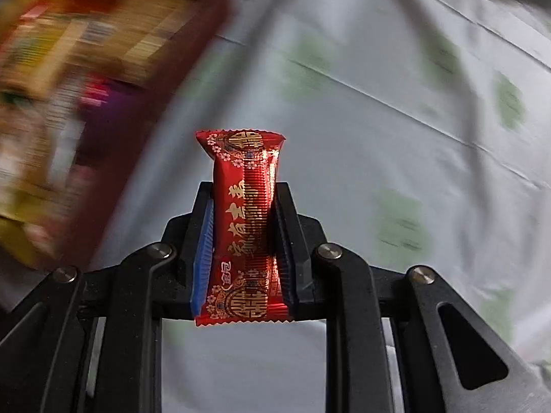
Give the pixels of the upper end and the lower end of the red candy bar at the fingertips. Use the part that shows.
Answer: (243,129) and (243,325)
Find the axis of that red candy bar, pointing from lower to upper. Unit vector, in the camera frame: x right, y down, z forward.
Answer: (-0.02, -1.00, 0.04)
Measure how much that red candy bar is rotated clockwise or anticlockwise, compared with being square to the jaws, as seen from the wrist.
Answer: 0°
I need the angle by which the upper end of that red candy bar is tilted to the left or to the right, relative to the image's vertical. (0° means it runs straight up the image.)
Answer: 0°
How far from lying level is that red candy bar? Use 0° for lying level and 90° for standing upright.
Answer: 12°
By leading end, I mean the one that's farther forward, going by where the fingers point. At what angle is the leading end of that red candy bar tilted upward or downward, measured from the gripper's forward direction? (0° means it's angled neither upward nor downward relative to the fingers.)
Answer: Up by 55°
